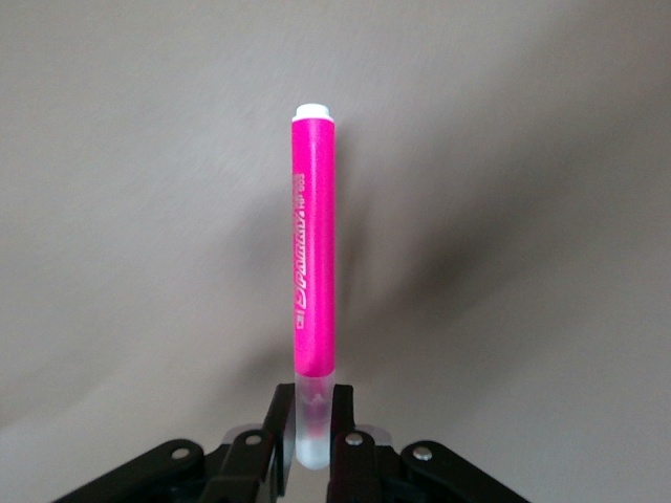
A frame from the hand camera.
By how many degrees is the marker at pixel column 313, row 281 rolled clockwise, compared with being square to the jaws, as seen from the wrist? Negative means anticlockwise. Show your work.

Ends: lower column 315, row 469; upper column 312, row 104
Axis, upper to lower (right, down, forward): (0.00, 0.99, 0.14)
Fingers: (0.01, -0.08, 1.00)
Result: 1

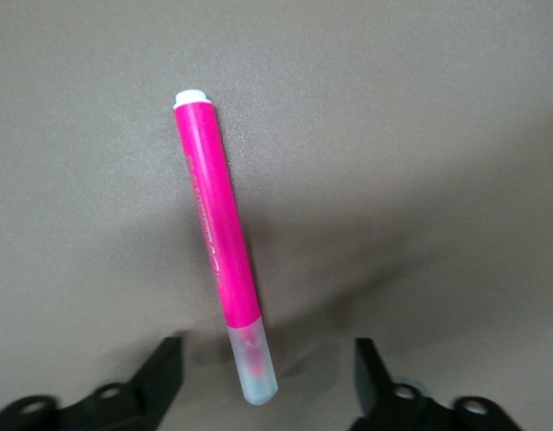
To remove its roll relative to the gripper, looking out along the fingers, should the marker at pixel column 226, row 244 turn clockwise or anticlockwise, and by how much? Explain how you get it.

Ends: lower column 262, row 404; upper column 191, row 89
Axis, upper to lower (right, down, forward): (0.20, 0.97, 0.13)
Fingers: (0.04, -0.08, 1.00)
Result: Turn it 10° clockwise.

